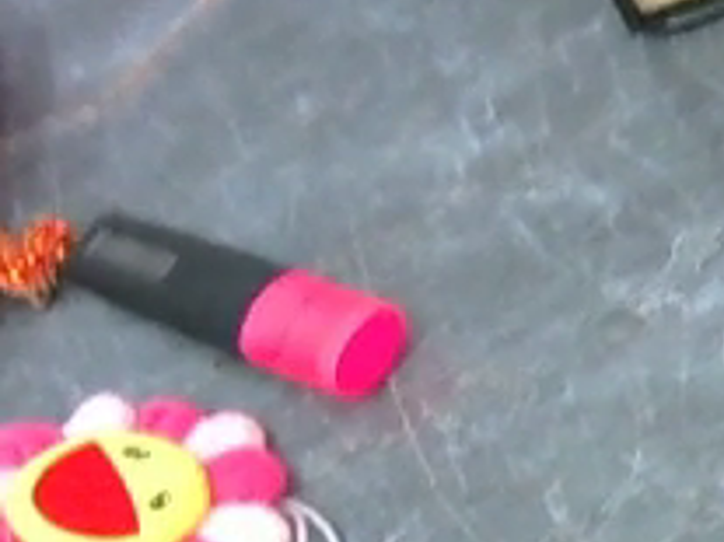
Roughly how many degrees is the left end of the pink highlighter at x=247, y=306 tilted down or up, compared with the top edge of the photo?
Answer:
20° up
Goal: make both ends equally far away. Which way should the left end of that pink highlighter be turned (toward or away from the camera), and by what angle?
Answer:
turn it 53° toward the camera
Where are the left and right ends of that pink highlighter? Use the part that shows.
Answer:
x=72, y=243 and x=401, y=362
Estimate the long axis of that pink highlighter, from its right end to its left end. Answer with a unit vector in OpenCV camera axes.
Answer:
(-0.62, -0.19, 0.77)
